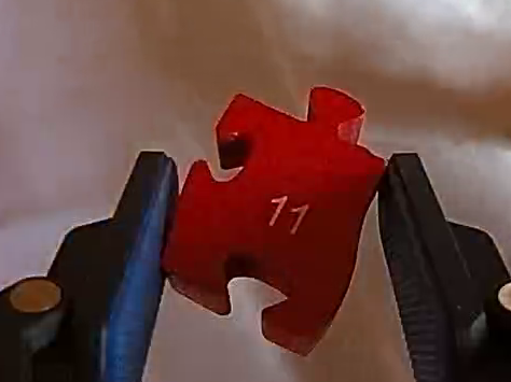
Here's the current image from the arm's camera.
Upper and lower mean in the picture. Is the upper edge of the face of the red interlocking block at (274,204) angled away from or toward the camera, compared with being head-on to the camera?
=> Away.
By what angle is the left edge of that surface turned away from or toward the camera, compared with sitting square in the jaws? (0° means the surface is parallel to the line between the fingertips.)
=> 0°.
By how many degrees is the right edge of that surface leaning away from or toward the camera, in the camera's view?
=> Away by 1°.
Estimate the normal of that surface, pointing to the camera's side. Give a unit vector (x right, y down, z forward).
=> [-0.01, -0.32, -0.95]
